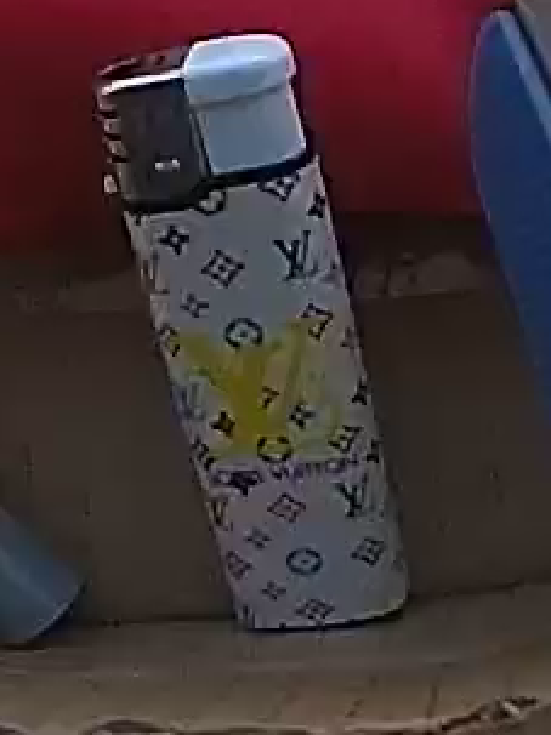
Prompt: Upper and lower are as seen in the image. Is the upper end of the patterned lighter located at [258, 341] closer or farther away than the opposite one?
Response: closer

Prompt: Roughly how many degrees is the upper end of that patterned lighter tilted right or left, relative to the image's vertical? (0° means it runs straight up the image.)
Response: 14 deg left

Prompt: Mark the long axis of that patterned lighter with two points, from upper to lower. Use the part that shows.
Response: [186, 43] and [331, 634]

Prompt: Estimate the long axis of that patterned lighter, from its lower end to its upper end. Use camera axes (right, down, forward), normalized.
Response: x=-0.20, y=-0.86, z=-0.48

